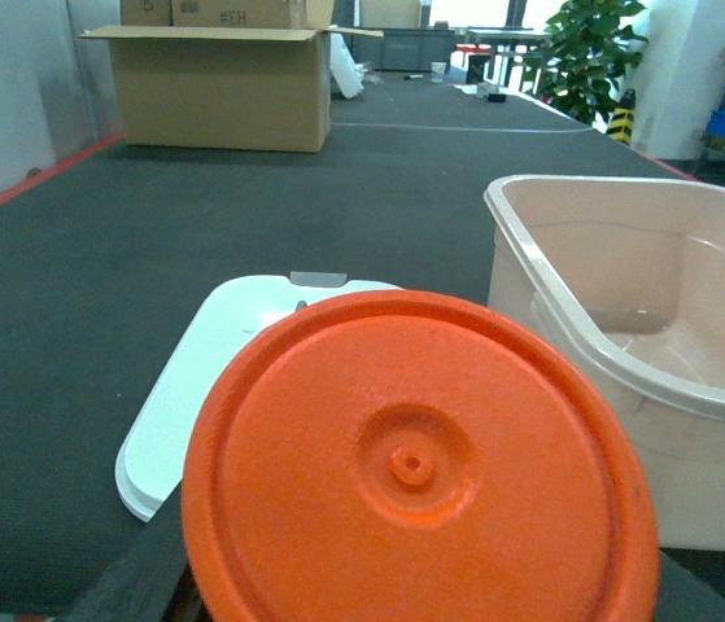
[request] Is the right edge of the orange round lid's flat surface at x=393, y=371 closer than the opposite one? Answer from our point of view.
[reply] No.
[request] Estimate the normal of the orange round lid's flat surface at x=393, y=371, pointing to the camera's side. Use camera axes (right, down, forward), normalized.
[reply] [0.09, -0.24, -0.97]
